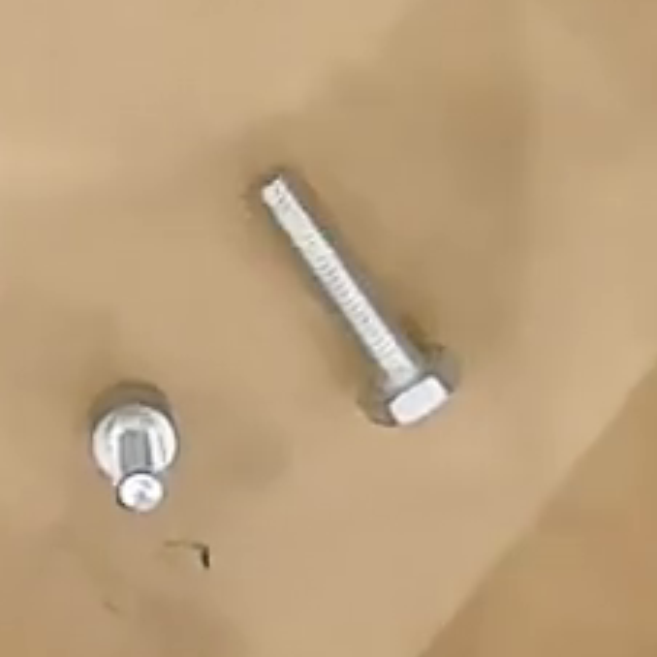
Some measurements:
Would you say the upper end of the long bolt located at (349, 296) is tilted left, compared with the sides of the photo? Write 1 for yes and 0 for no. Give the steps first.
Ends: upper (266, 174); lower (432, 417)
Result: 1
